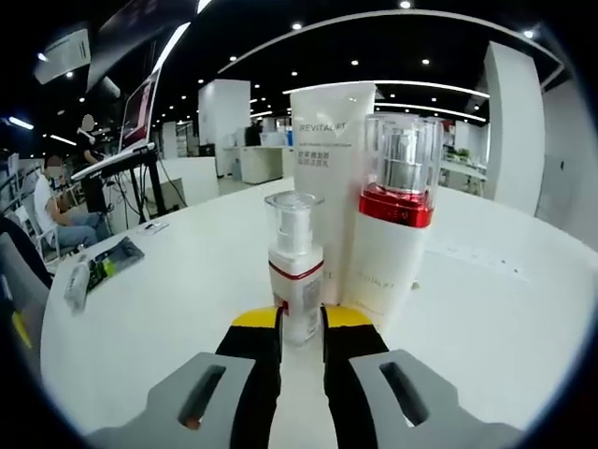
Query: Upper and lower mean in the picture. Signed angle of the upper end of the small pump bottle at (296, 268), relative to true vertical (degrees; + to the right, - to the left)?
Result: -2
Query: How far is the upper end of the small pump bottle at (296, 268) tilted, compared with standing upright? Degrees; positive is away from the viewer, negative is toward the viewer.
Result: 7
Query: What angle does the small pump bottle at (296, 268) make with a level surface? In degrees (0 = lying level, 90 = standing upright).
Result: 83 degrees
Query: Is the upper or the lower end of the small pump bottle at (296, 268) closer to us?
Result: upper
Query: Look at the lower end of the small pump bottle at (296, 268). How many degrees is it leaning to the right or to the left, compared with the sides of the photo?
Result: right by 4 degrees
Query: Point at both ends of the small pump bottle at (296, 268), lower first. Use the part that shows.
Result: (301, 344) and (292, 191)
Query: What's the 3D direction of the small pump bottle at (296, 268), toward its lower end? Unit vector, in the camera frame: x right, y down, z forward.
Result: x=0.05, y=0.95, z=0.32
